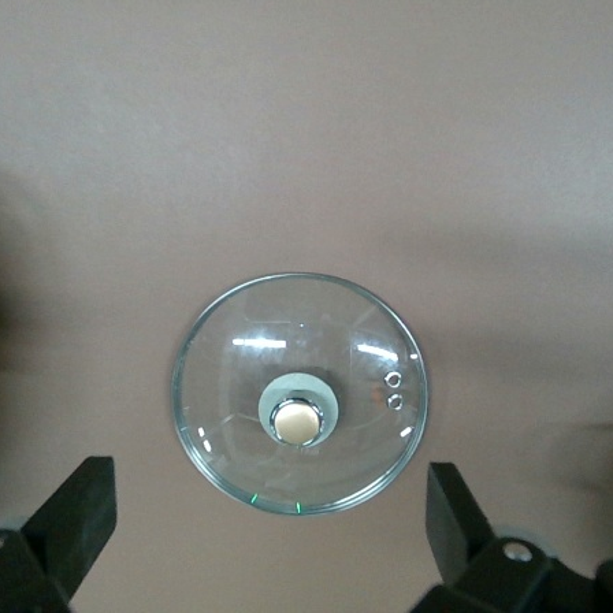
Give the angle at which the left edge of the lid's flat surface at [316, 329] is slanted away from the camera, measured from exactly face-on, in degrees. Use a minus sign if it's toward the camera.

1

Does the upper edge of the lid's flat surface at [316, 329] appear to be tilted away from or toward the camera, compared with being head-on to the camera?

Toward

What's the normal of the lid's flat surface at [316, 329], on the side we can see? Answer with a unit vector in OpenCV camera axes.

x=-0.03, y=0.21, z=-0.98

